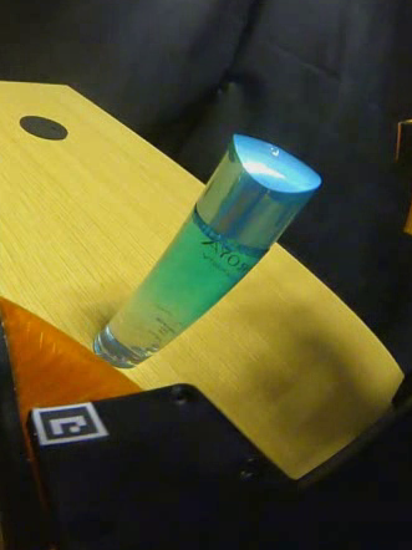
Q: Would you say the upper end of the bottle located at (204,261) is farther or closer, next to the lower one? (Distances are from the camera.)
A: closer
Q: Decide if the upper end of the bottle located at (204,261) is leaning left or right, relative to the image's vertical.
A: right
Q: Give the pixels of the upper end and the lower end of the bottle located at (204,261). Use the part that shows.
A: (281,149) and (105,359)
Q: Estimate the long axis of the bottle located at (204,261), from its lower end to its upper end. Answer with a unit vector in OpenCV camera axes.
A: (0.49, -0.60, -0.64)
